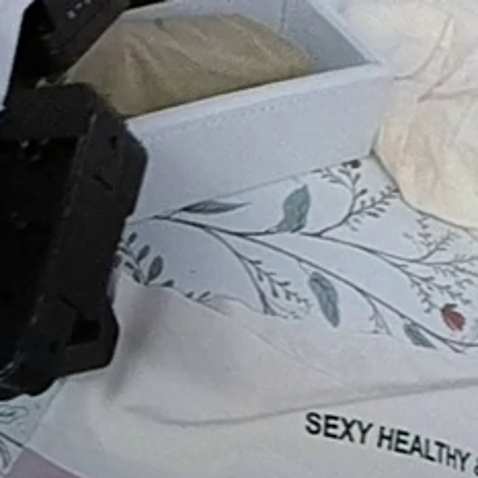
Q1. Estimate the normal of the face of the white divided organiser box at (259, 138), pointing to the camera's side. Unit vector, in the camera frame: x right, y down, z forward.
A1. x=0.47, y=0.74, z=-0.48

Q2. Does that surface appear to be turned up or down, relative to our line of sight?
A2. Down

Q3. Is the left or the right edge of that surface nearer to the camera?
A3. The left edge

